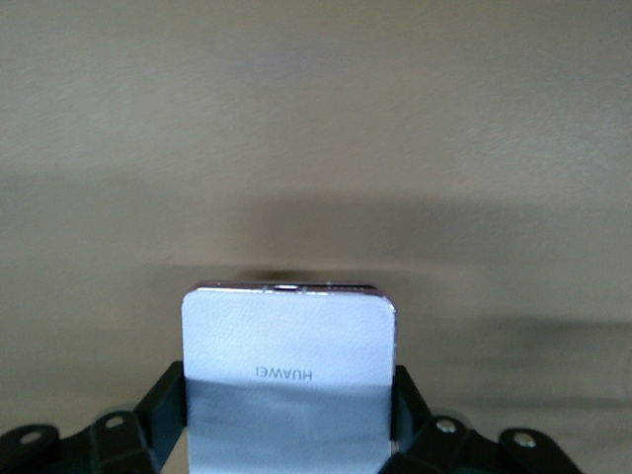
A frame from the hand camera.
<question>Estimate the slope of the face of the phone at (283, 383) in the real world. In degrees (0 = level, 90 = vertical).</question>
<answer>10°</answer>
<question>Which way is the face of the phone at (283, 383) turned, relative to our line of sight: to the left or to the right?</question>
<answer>left</answer>
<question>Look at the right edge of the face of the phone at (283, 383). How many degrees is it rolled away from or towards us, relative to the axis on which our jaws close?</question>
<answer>towards by 5°</answer>
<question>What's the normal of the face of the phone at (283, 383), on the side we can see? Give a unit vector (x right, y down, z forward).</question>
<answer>x=-0.09, y=0.06, z=-0.99</answer>
